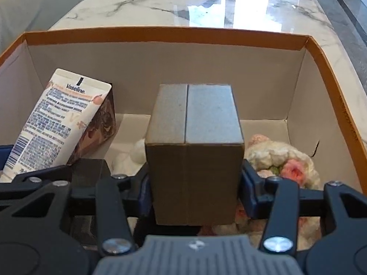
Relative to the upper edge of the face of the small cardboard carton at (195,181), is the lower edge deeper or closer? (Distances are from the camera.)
deeper
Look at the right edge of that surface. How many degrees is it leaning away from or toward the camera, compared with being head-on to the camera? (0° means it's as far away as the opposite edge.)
0°
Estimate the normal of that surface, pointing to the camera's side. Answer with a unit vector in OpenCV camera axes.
x=-0.05, y=0.54, z=-0.84
